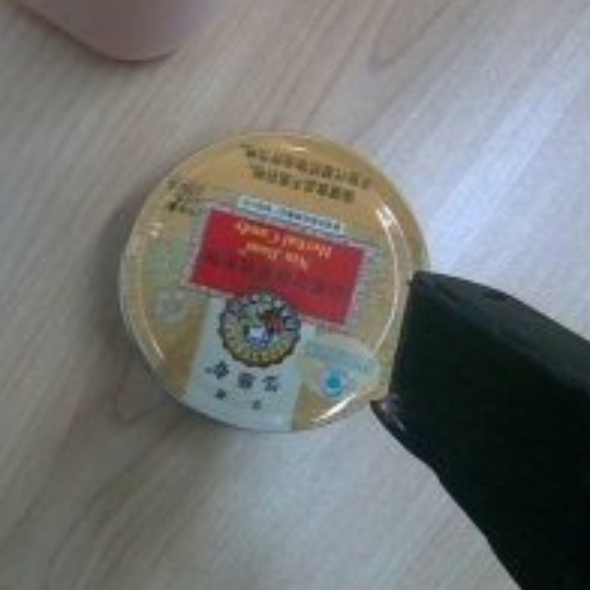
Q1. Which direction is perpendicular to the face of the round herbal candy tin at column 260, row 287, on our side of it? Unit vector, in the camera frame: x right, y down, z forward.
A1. x=0.23, y=-0.05, z=-0.97

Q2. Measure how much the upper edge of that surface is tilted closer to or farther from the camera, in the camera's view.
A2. 4° farther from the camera.

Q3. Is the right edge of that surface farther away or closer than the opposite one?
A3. Farther away.

